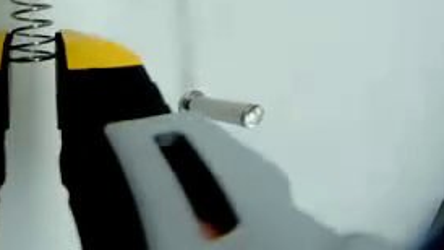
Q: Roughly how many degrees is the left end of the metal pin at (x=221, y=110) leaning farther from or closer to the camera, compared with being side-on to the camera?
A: farther by 53 degrees
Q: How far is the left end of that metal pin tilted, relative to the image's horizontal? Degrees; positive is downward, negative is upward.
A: -14
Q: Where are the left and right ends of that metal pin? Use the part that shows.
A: (x=181, y=98) and (x=262, y=119)
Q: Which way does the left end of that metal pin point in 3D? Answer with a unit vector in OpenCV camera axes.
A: x=-0.58, y=-0.24, z=0.78
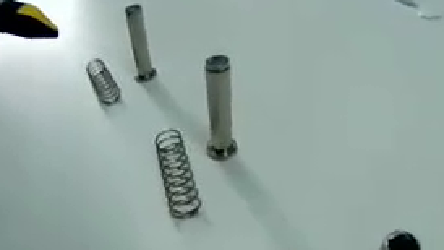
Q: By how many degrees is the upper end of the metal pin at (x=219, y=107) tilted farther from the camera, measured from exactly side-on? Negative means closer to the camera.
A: -40
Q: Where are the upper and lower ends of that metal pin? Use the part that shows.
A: (x=216, y=55) and (x=223, y=159)
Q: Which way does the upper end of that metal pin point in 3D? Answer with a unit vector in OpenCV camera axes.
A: x=-0.05, y=-0.75, z=-0.67
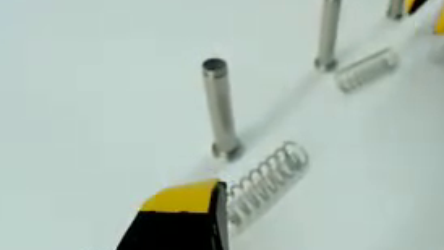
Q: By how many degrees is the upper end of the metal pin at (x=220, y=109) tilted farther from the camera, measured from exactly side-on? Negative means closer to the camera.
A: -45
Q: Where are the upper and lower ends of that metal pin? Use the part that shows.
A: (x=213, y=58) and (x=229, y=158)
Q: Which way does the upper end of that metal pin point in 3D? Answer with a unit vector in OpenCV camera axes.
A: x=-0.11, y=-0.68, z=-0.72
